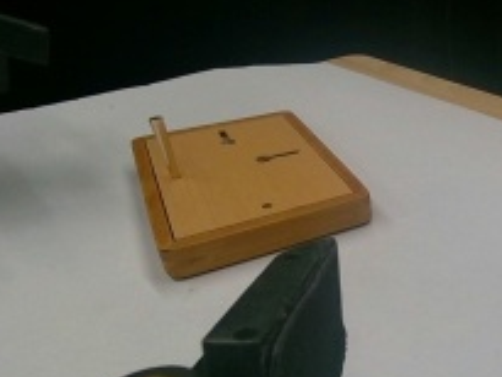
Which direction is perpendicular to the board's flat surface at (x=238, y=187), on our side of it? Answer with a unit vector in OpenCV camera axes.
(-0.18, -0.87, -0.45)
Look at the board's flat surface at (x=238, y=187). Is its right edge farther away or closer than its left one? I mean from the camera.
Closer
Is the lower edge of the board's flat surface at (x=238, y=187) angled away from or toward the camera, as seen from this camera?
Toward
